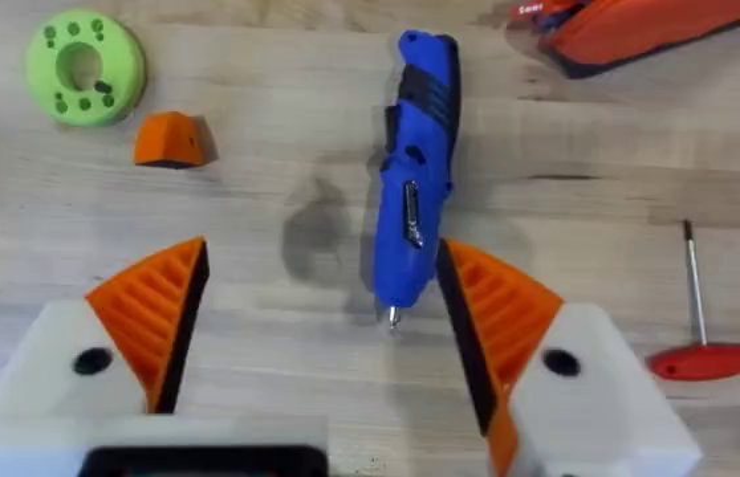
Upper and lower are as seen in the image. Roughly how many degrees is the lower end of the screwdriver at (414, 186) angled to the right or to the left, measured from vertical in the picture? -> Left by 9°
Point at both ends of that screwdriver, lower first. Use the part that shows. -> (392, 329) and (437, 32)
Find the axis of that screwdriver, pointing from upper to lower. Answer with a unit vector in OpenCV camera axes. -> [-0.15, 0.99, 0.05]
